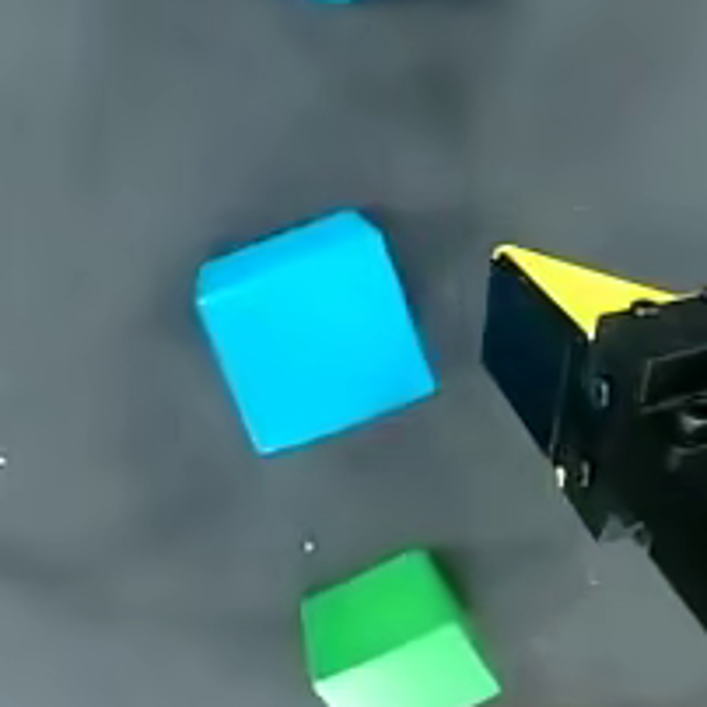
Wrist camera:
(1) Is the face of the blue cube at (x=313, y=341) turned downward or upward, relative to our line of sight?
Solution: downward
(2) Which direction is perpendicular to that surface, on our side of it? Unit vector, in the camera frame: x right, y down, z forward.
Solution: (0.12, 0.24, -0.96)
